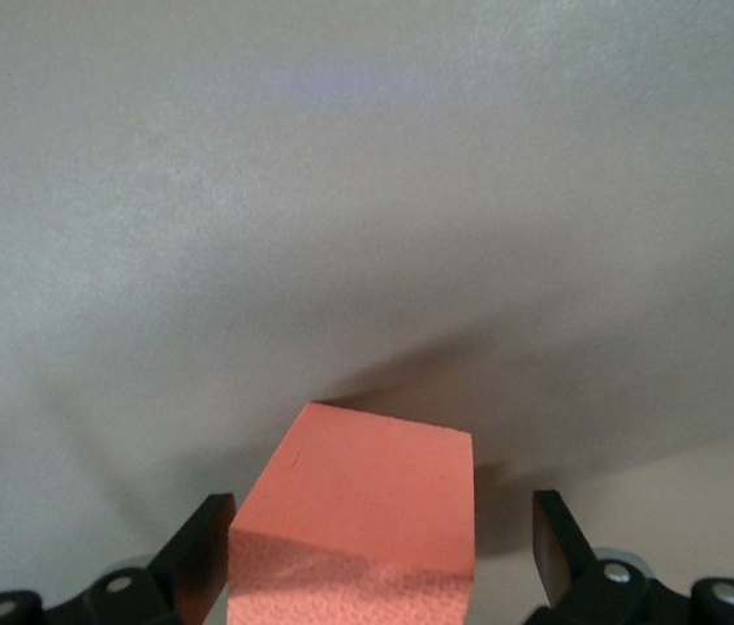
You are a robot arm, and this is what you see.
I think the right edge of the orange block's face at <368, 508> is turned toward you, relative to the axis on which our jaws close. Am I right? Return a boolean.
false
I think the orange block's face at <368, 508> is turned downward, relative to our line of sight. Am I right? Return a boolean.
false
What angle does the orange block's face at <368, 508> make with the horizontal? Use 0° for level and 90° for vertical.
89 degrees
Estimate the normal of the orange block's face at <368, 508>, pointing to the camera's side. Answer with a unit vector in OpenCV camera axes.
[0.13, -0.93, -0.35]
